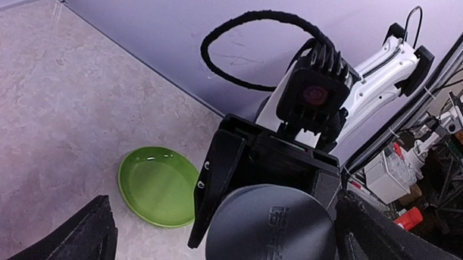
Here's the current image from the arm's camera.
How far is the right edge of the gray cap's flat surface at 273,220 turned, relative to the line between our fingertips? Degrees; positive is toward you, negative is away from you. -3
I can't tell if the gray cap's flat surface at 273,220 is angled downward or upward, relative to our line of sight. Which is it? upward
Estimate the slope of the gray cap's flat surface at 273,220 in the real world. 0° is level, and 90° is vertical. 33 degrees
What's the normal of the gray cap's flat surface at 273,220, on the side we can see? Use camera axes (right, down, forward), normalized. [0.07, -0.47, -0.88]
